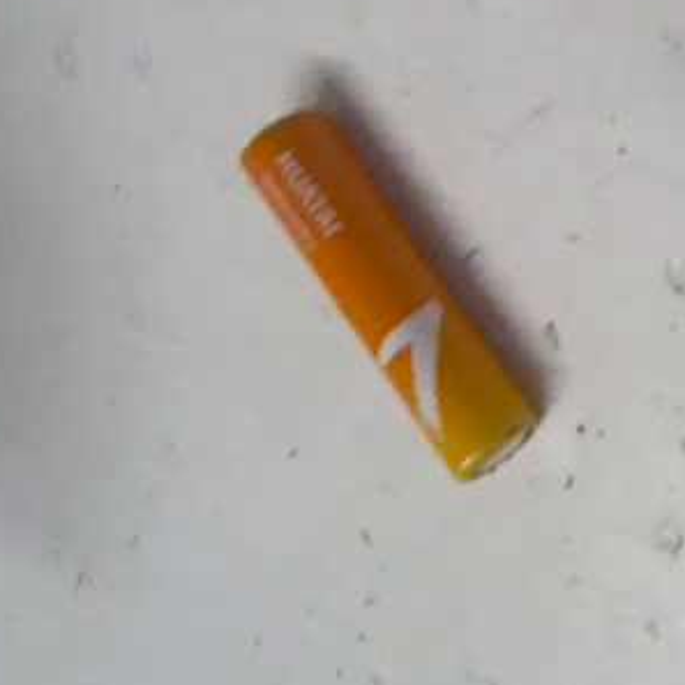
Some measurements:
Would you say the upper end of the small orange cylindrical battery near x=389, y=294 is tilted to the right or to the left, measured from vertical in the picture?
To the left
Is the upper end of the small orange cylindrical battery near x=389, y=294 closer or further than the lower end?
Further
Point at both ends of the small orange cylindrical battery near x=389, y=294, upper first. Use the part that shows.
x=273, y=124 and x=502, y=458
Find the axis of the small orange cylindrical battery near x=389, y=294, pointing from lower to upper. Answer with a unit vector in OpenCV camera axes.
(-0.54, -0.79, 0.27)
